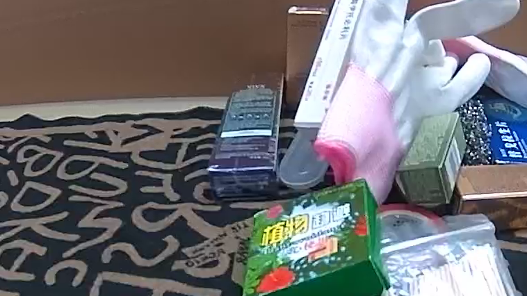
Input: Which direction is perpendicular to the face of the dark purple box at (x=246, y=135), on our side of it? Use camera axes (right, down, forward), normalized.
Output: x=-0.06, y=-0.86, z=-0.50
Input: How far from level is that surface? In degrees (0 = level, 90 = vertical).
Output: 1°
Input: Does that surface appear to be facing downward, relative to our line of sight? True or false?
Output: false
